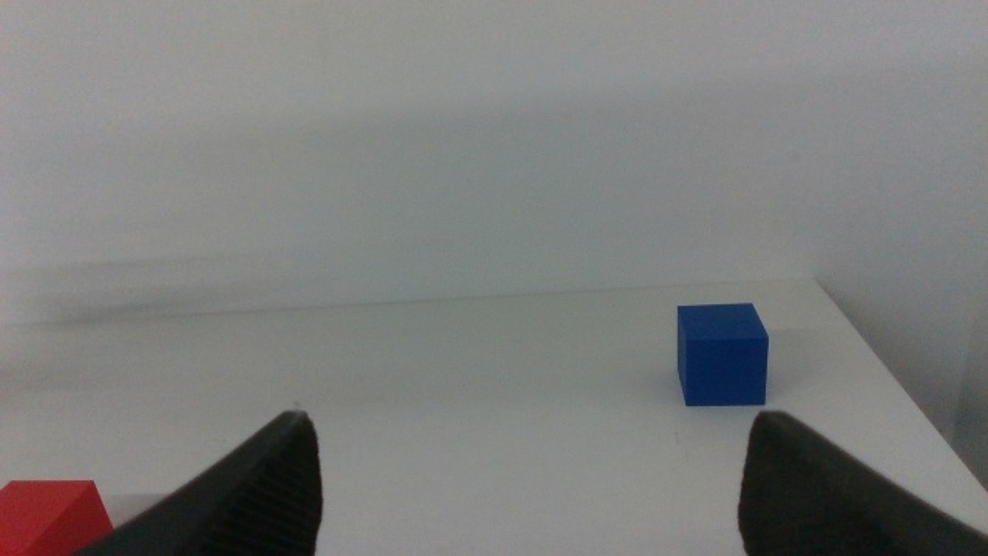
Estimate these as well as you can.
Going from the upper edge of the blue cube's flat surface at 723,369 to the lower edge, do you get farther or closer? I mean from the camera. Farther.
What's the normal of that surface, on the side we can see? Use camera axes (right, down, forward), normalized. x=-0.13, y=0.48, z=-0.87
